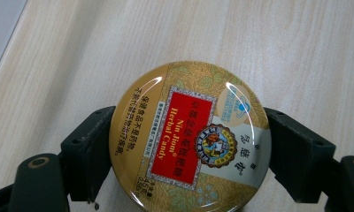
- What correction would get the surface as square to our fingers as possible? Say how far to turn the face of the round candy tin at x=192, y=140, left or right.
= turn it 1 degree right
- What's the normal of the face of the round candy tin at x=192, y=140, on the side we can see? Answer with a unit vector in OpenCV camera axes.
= [0.02, -0.15, -0.99]
